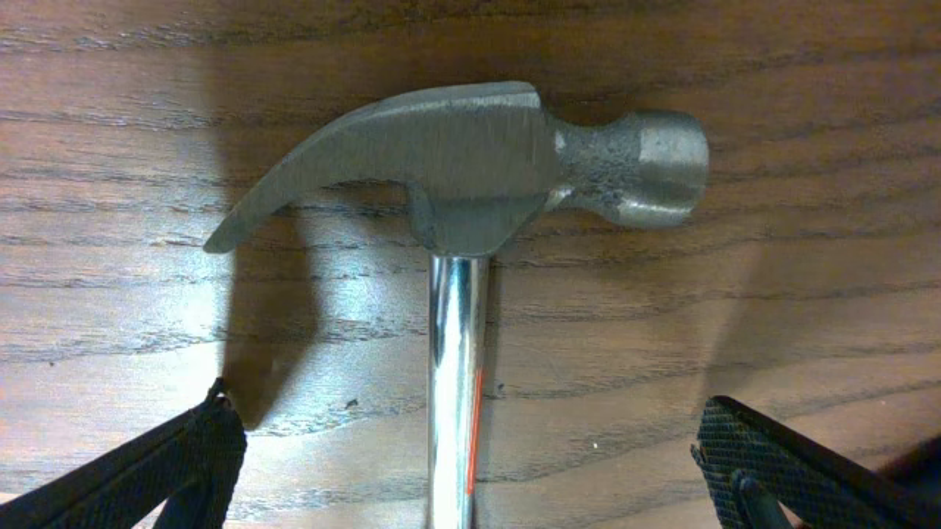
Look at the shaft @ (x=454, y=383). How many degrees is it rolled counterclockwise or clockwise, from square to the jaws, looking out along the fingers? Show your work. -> Ends: lower (x=450, y=528); upper (x=457, y=255)
Axis, upper to lower (right, down, forward): [-0.04, 0.87, 0.48]
Fingers: [0.00, -0.42, 0.91]
Result: CW by 2°
